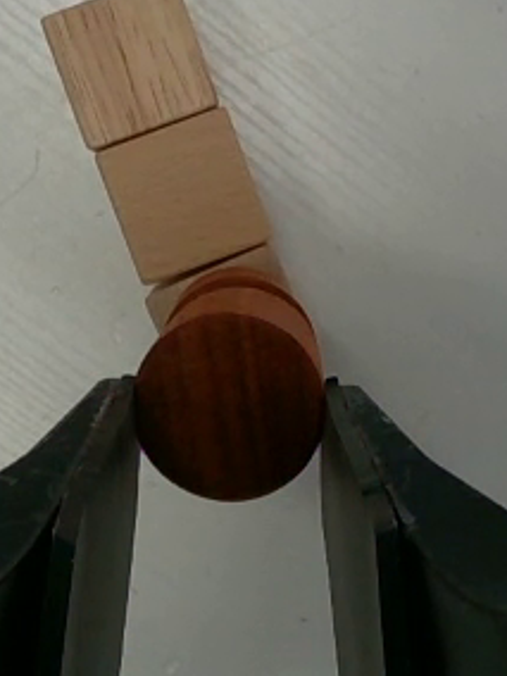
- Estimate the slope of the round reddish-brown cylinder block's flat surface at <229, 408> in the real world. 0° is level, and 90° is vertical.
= 3 deg
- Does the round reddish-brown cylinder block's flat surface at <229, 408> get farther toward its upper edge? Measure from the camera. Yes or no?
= no
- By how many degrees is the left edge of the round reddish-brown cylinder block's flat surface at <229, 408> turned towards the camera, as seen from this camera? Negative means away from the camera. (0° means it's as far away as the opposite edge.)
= -2
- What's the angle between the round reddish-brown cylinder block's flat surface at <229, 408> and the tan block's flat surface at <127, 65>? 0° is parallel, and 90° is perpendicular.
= 3 deg
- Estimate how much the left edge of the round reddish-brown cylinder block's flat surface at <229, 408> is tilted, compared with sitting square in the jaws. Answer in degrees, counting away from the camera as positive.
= 1
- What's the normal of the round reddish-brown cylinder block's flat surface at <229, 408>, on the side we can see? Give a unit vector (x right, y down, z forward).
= (-0.01, 0.16, -0.99)
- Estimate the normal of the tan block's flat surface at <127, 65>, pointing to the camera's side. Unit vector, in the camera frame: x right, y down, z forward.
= (0.04, 0.13, -0.99)
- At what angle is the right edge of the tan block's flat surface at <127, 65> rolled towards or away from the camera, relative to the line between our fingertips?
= 2 deg away
